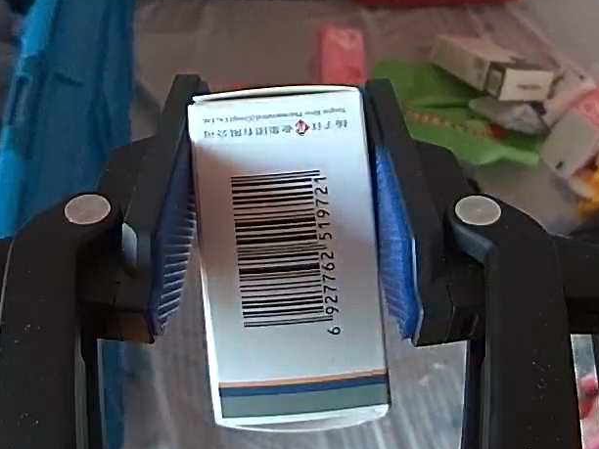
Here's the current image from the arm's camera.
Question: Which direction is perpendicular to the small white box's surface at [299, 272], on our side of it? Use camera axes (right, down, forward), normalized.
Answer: [0.02, 0.05, -1.00]

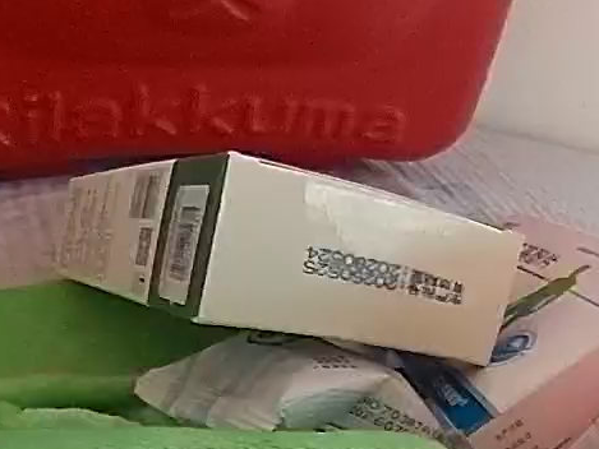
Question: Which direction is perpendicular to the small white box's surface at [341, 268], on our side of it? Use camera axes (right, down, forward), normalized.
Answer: [0.45, 0.02, -0.89]

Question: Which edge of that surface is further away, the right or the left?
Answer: the right edge

